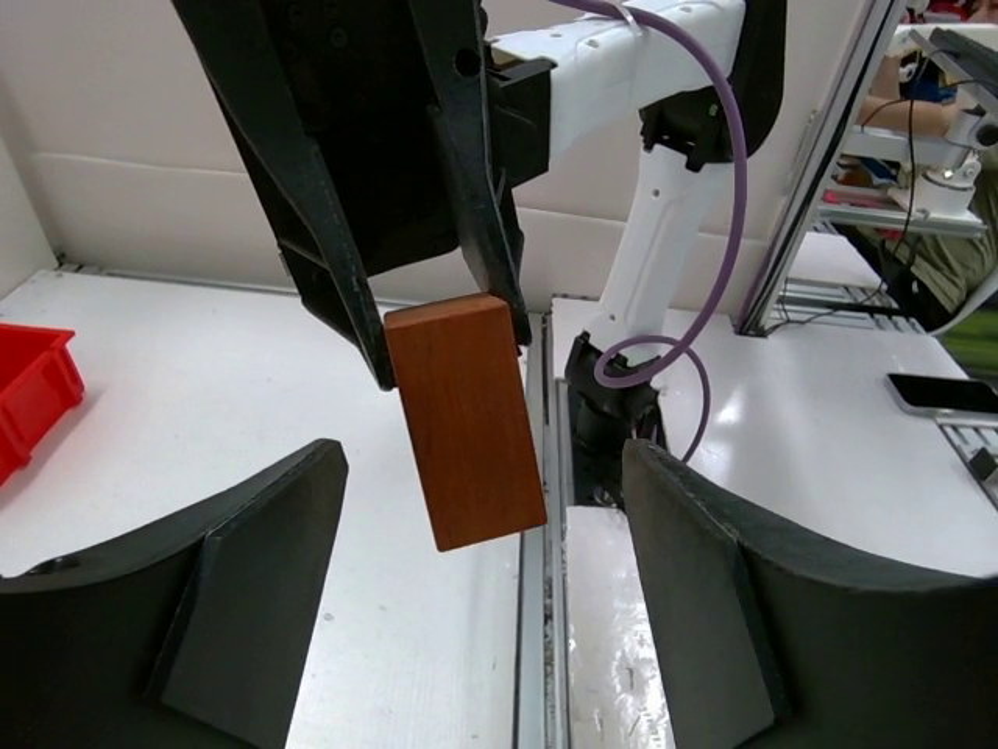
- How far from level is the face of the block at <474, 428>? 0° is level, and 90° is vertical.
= 66°
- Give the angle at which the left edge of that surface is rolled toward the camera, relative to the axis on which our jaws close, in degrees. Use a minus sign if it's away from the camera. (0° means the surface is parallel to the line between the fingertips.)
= 8
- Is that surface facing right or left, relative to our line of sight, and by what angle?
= 5° right
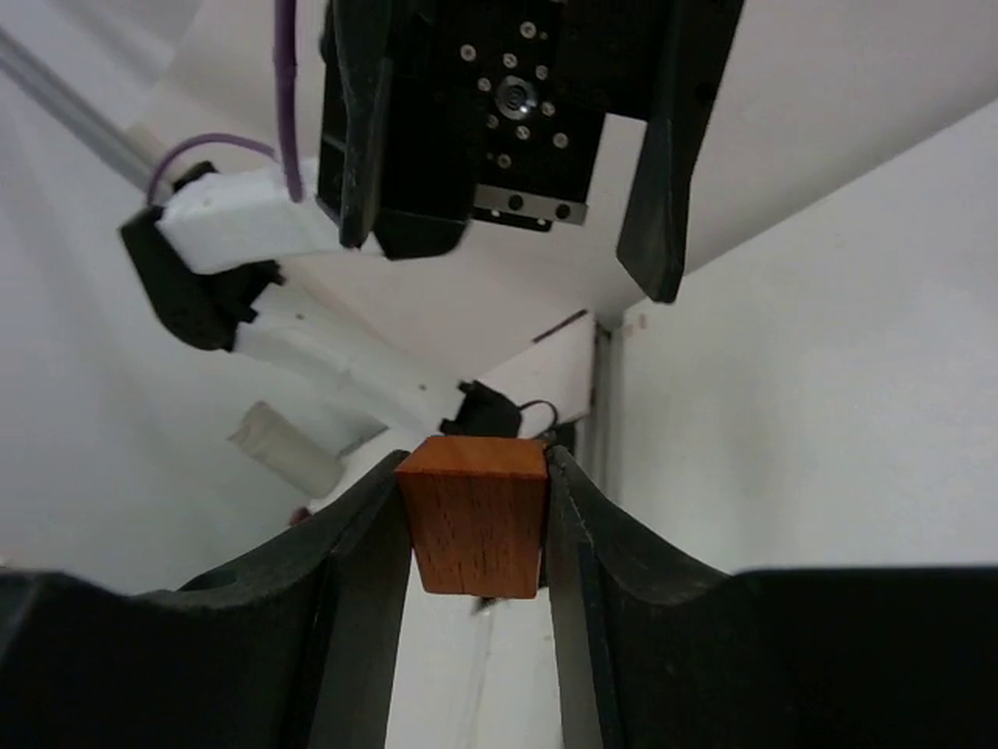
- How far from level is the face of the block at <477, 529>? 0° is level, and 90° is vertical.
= 87°
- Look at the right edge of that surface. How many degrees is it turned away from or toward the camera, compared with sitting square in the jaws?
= 3° toward
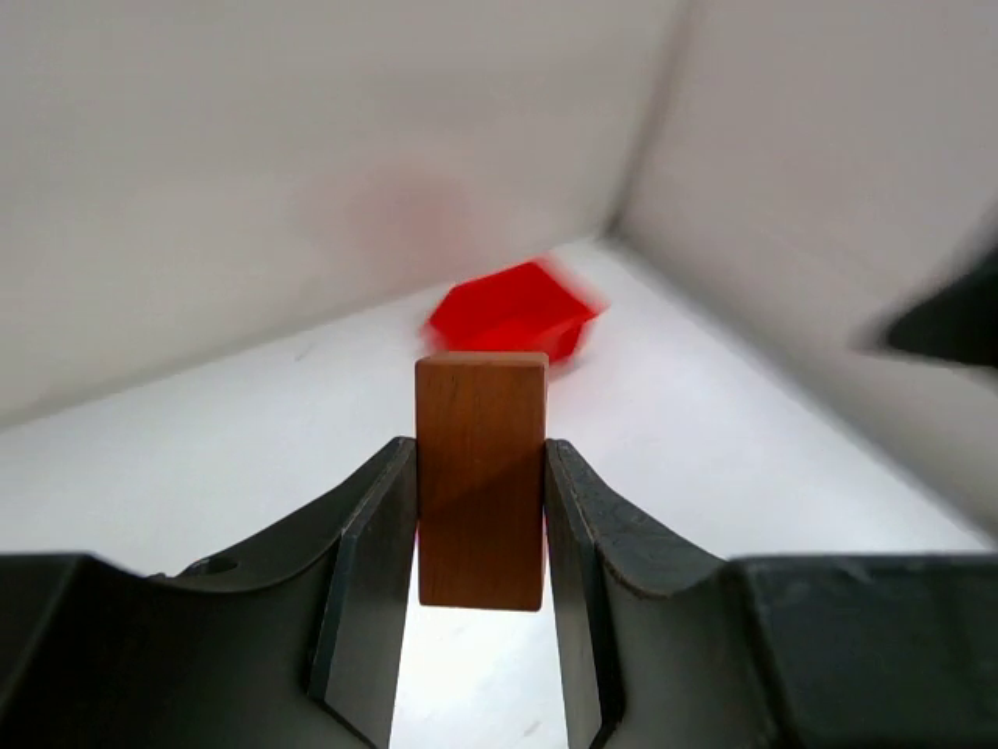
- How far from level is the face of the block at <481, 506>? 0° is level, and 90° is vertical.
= 52°
